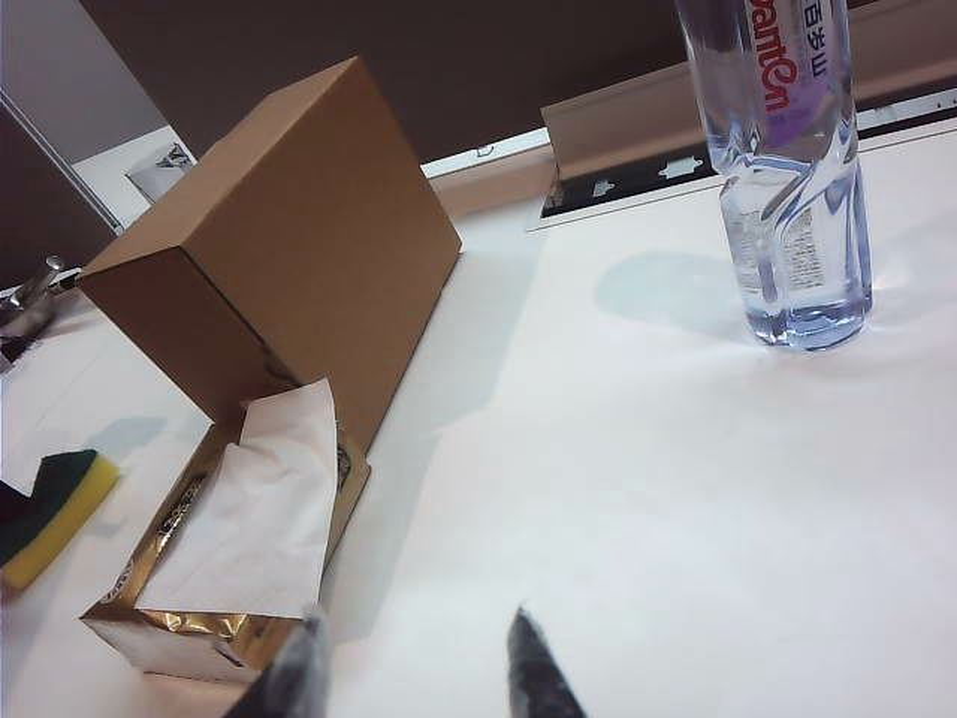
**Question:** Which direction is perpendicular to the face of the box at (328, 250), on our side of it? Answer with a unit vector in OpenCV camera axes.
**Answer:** [0.87, -0.13, -0.48]

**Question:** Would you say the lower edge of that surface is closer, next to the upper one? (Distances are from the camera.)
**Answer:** yes

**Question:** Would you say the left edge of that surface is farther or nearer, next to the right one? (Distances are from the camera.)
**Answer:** nearer

